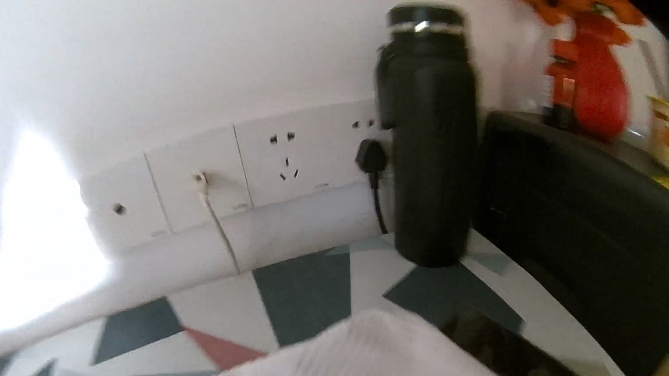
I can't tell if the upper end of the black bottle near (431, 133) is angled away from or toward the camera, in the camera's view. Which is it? Toward.
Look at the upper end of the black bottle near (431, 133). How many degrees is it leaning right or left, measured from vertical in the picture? 5° left.
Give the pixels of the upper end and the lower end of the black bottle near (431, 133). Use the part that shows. (411, 3) and (434, 267)
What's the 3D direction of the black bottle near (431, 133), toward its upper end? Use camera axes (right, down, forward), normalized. [-0.16, -0.93, -0.34]
